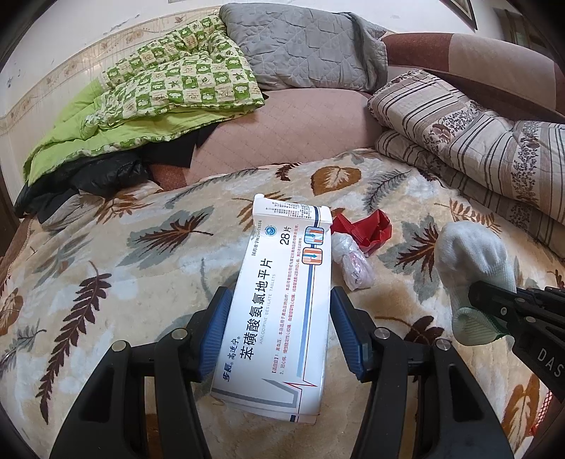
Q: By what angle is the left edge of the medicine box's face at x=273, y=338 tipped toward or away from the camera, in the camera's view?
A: Away from the camera by 2°.
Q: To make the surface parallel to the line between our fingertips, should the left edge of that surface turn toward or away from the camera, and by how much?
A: Turn it toward the camera by 1°.
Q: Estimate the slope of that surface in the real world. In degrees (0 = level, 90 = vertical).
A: 13°.
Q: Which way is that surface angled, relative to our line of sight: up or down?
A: Up.
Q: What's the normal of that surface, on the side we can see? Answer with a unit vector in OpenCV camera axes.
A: [0.00, -0.65, -0.76]
